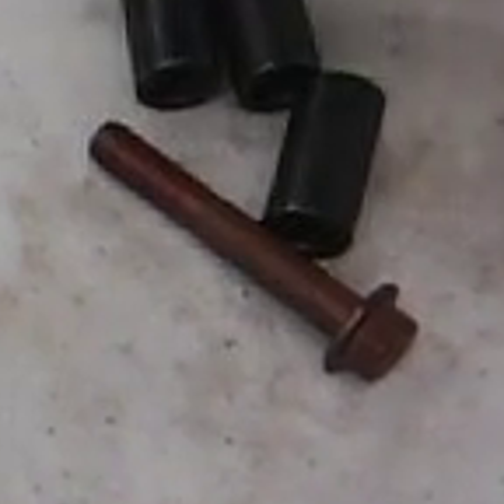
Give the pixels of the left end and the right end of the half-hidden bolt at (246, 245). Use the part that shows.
(94, 136) and (403, 357)

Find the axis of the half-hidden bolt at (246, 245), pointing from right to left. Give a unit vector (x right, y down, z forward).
[-0.76, -0.56, 0.31]

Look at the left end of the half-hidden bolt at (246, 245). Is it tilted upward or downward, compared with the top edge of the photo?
up

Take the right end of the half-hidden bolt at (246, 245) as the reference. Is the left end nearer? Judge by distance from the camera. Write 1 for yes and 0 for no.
0

